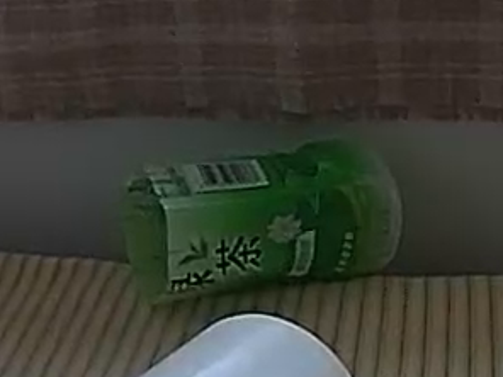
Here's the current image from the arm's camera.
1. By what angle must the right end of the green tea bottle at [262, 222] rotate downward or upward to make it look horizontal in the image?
turn it 10 degrees downward
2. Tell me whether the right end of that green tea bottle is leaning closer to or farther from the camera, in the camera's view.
farther from the camera
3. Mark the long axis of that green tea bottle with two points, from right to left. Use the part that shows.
[399, 198] and [125, 247]
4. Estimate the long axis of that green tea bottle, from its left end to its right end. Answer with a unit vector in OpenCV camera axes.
(0.93, -0.15, 0.35)
